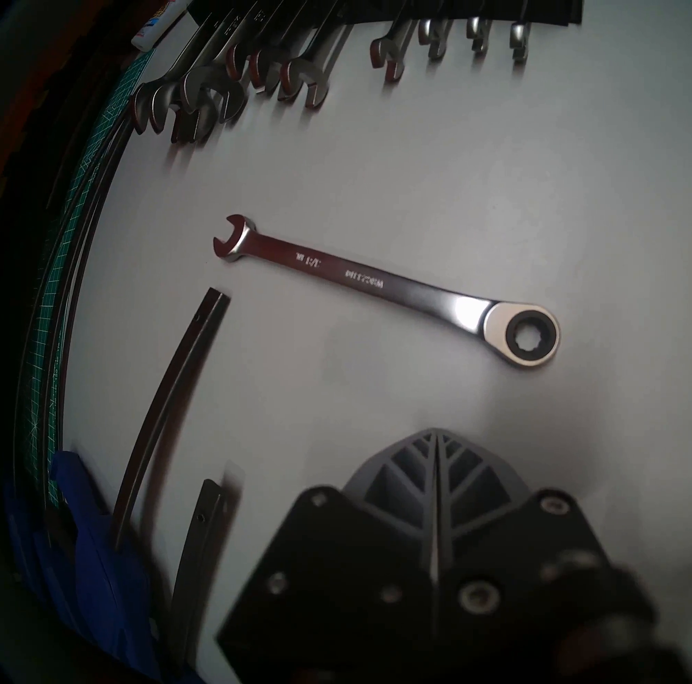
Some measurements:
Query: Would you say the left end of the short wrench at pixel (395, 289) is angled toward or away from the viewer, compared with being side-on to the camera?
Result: away
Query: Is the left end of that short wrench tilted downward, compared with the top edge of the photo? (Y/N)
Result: N
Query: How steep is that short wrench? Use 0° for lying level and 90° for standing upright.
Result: 0 degrees
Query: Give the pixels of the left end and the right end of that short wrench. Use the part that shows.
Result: (215, 231) and (558, 345)
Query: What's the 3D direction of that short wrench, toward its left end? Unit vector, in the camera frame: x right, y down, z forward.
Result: [-0.82, -0.34, 0.47]
